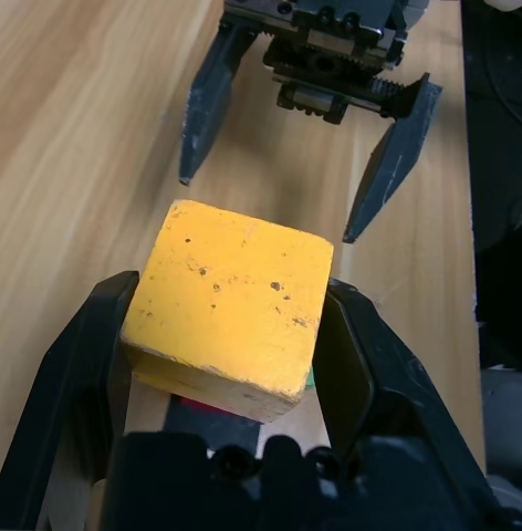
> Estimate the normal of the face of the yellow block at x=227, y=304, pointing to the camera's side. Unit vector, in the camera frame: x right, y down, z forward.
[0.15, -0.48, -0.86]
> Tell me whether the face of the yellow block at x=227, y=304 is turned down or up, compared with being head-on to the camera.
Up.
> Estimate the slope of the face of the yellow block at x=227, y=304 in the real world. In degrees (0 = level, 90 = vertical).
6°.
